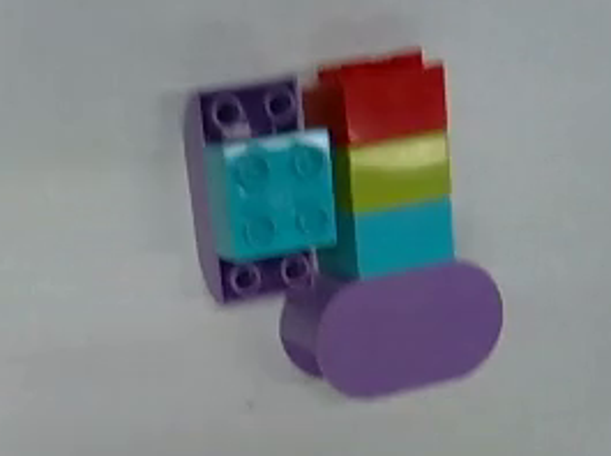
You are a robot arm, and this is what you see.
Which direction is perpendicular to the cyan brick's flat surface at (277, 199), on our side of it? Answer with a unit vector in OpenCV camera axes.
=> [0.40, 0.09, -0.91]
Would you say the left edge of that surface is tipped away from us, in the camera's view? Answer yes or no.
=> No
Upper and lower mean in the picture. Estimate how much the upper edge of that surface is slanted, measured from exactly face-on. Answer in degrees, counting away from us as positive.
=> -4
